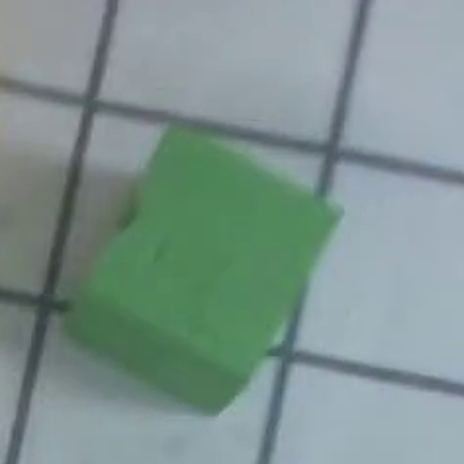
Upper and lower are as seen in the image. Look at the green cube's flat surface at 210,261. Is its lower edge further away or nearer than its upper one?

Nearer.

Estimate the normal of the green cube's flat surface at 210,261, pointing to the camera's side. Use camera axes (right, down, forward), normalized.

x=0.17, y=-0.23, z=-0.96

